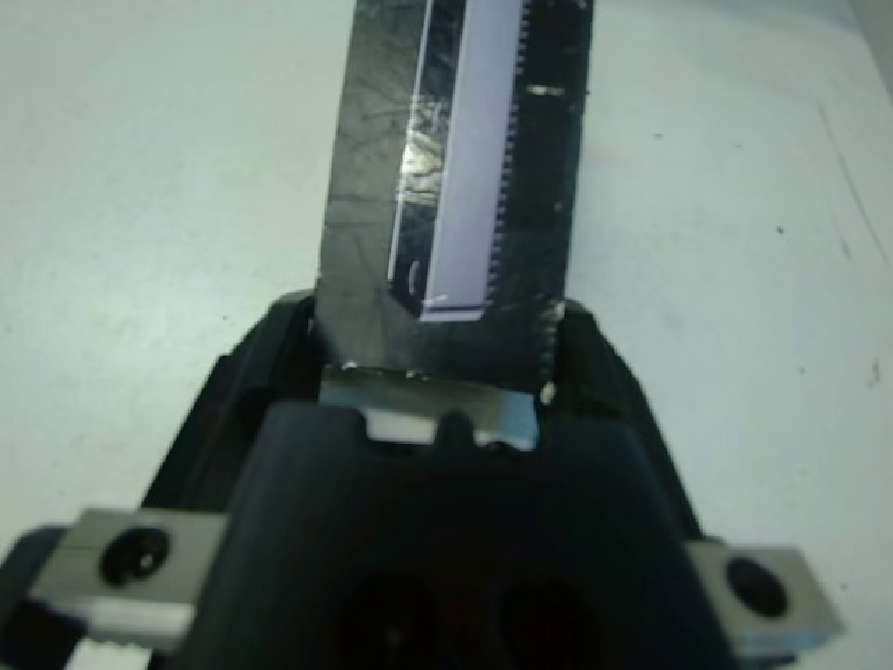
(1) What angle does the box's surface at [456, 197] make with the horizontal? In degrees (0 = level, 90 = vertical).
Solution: 17°
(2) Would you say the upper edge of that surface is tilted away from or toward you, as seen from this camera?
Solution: away from me
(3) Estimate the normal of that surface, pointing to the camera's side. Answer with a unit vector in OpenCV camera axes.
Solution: x=0.00, y=-0.12, z=-0.99
